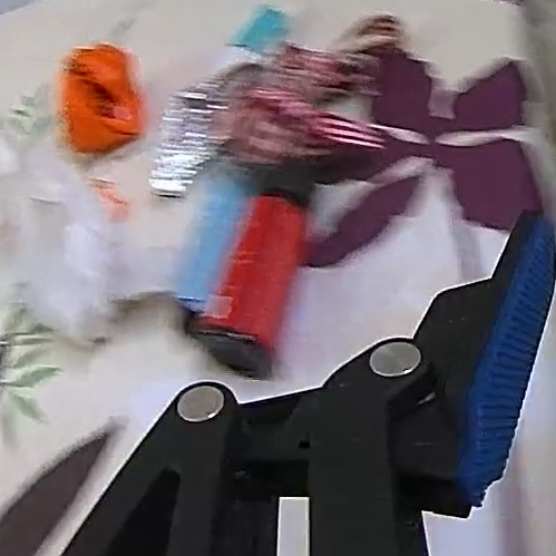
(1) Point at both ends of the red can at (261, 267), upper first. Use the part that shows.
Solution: (296, 166) and (232, 370)
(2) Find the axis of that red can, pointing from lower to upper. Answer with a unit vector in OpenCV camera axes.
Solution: (0.27, -0.79, 0.56)
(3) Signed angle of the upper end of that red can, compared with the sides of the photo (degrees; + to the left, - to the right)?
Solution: -17
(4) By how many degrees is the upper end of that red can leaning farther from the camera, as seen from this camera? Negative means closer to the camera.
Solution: 35
